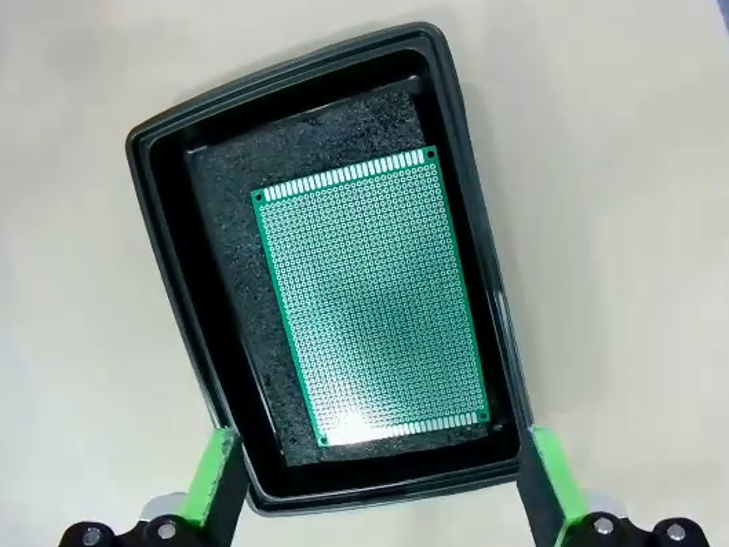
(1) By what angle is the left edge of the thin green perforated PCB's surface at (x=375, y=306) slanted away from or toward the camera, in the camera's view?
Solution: 9° away
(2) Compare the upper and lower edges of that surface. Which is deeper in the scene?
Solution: lower
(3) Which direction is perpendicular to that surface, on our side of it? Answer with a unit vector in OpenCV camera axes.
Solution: [-0.18, 0.19, -0.97]
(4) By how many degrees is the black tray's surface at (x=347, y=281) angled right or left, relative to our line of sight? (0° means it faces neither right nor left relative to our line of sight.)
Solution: 13° left
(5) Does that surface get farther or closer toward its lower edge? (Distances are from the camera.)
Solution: farther
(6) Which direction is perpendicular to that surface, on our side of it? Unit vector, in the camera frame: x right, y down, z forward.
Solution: [-0.18, 0.18, -0.97]
